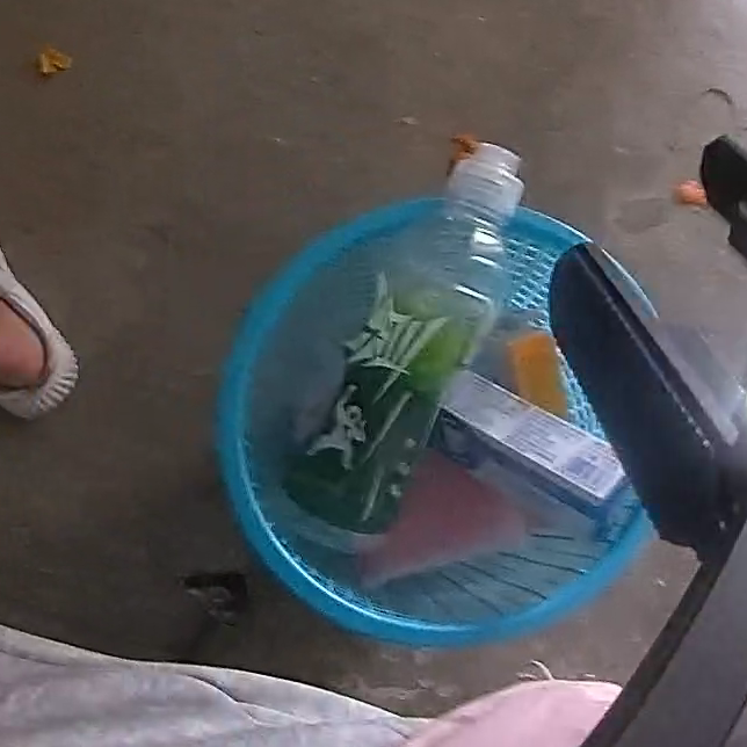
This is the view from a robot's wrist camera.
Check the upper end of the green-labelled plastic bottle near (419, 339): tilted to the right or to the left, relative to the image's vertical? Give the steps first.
Ends: upper (497, 146); lower (326, 525)
Result: to the right
